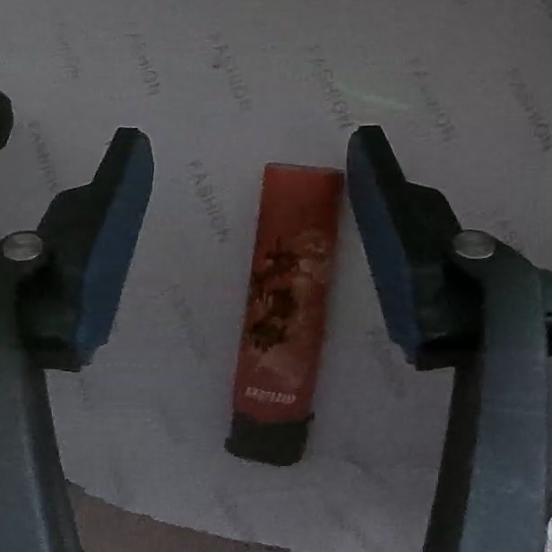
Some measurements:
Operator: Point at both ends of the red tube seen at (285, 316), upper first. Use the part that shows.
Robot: (304, 166) and (263, 463)
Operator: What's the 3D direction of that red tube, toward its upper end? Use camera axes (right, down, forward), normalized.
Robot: (0.11, -0.97, -0.20)
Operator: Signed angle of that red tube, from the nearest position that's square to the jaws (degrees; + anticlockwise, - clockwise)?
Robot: -8
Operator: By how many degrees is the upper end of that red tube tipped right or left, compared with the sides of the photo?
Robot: 8 deg right.
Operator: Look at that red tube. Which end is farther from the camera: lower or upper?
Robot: The lower end.
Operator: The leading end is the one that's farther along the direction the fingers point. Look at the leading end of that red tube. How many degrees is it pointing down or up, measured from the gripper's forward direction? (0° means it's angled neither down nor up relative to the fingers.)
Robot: 59 deg up.
